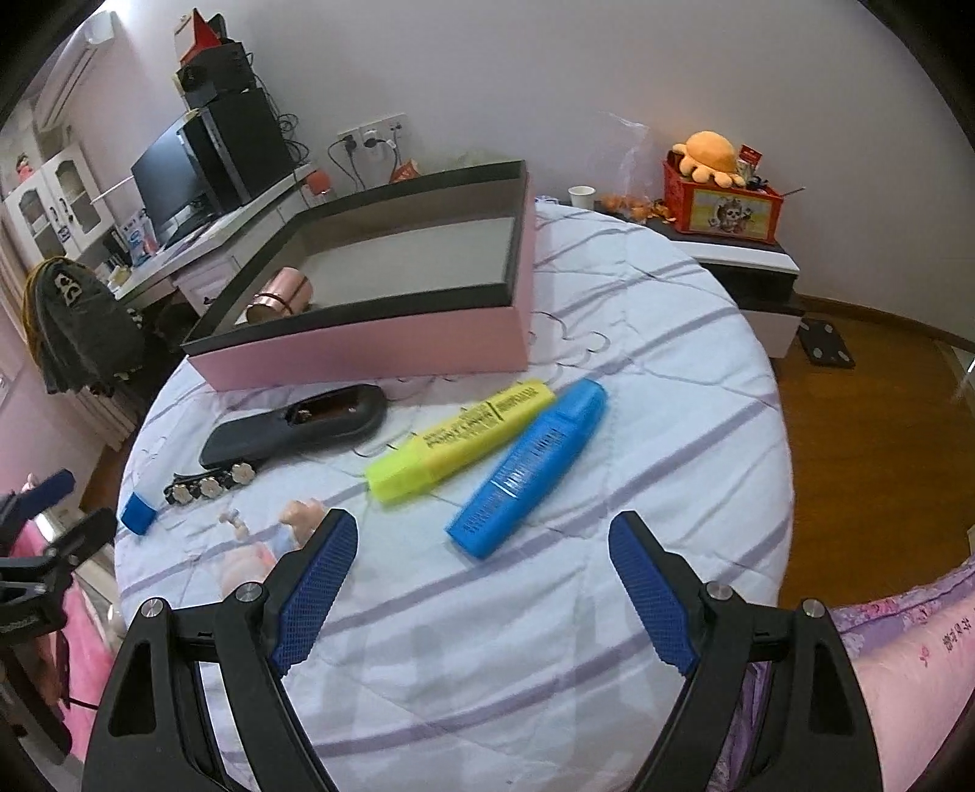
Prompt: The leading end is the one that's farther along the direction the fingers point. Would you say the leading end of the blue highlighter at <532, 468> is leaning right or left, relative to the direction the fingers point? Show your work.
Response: Ends: upper <596, 382>; lower <465, 551>
Axis, lower to upper (right, down, forward): x=0.62, y=-0.68, z=0.39
Fingers: x=-0.02, y=-0.20, z=0.98
Result: right

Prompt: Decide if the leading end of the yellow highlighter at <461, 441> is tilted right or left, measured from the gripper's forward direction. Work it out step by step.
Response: Ends: right <550, 389>; left <371, 492>
Axis, left to right (right, down, forward): x=0.85, y=-0.48, z=0.22
Fingers: x=-0.02, y=-0.20, z=0.98
Result: right

